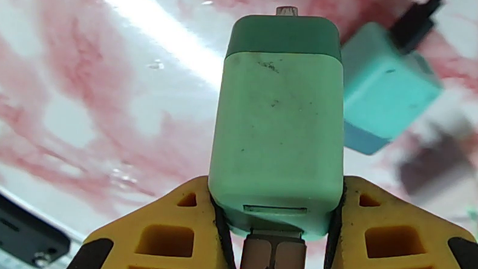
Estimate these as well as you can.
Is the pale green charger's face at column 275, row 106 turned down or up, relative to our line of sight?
Up
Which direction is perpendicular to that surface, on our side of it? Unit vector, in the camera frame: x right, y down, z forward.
x=-0.16, y=-0.28, z=-0.95
